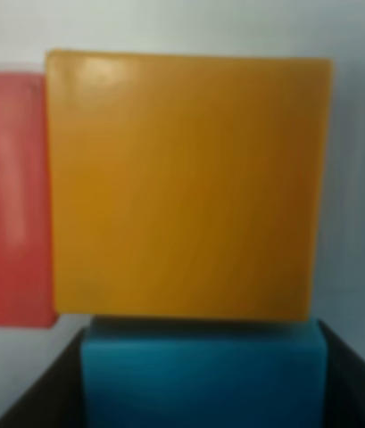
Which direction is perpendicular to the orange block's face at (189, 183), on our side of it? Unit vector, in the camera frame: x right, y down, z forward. x=-0.02, y=0.28, z=-0.96
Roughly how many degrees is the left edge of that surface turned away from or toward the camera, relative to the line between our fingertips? Away by 3°
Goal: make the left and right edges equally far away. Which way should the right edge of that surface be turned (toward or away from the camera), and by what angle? 0°
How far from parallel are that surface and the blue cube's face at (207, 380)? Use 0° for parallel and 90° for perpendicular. 2°
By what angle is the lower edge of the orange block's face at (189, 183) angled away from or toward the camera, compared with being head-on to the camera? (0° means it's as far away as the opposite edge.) Away by 13°
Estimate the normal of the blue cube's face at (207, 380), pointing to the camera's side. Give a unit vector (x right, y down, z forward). x=0.01, y=0.26, z=-0.96
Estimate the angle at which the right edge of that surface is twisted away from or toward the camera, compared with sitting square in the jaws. Toward by 2°
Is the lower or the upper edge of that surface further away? Lower
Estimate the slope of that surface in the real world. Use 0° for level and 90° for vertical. 2°
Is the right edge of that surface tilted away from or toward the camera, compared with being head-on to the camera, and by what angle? Away by 3°
